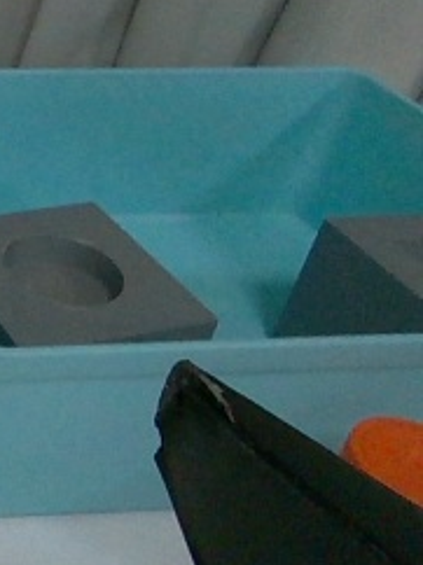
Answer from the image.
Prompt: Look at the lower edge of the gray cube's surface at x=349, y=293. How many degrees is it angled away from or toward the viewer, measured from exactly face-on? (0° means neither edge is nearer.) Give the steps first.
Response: Normal (right, down, forward): (-0.83, 0.07, -0.56)
Result: Away from the viewer by 7 degrees.

